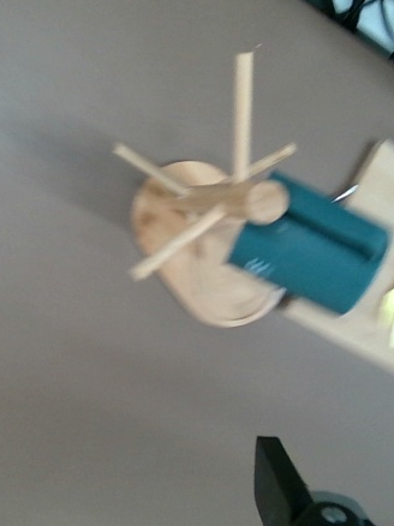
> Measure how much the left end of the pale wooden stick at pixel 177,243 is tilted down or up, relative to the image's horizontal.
37° down
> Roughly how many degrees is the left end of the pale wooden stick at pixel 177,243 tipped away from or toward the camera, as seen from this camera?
23° toward
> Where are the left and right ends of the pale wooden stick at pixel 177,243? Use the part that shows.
132,278 and 224,208
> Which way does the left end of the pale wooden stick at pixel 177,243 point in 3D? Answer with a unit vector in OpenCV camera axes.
(-0.72, 0.57, -0.40)
